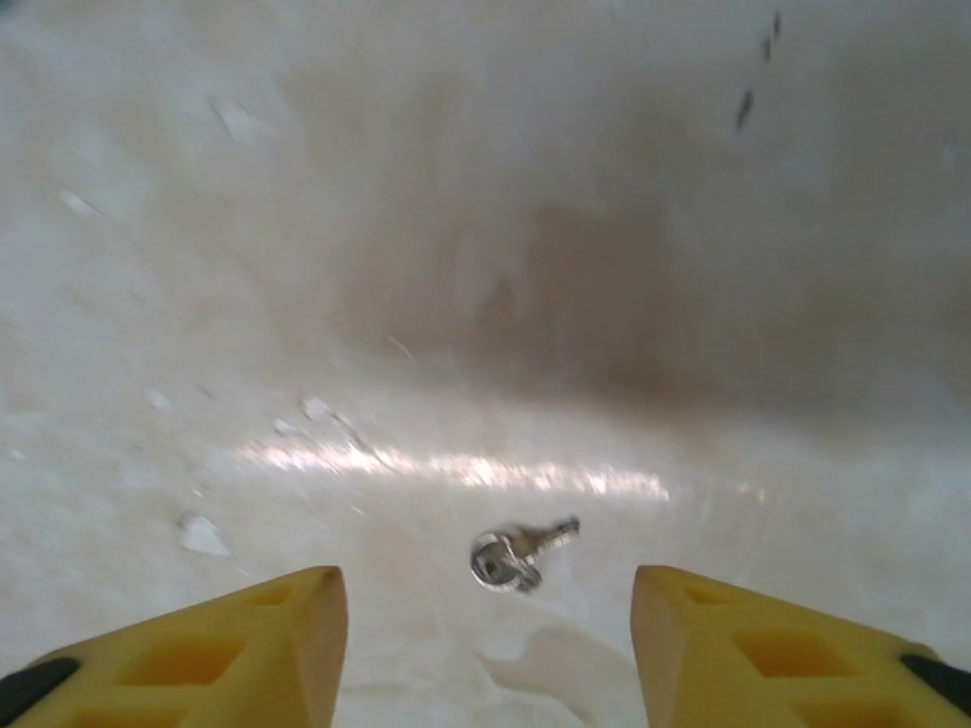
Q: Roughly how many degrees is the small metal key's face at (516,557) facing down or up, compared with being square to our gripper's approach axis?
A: 13° up.
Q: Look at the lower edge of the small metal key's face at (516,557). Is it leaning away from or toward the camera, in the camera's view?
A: Away.
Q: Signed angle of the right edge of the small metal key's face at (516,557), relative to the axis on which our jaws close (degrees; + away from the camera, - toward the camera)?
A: -11
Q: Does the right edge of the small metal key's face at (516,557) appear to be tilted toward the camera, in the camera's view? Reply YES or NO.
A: YES
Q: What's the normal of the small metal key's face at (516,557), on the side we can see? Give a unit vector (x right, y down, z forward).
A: (-0.18, 0.21, -0.96)
